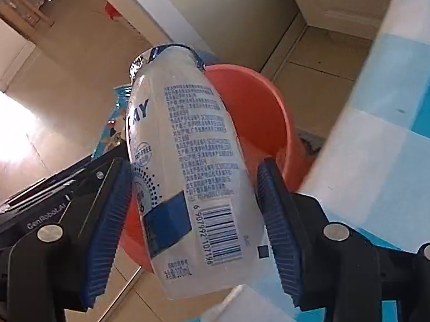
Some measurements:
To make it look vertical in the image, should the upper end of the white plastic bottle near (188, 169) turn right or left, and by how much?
Turn it 12 deg right

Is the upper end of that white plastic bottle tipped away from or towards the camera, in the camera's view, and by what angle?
22 deg away from the camera

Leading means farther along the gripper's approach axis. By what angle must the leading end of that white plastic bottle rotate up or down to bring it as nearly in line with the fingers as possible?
Turn it 41 deg down

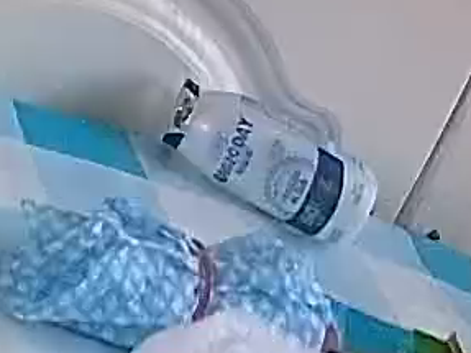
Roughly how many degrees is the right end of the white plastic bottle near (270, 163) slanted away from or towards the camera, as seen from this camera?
4 deg away from the camera

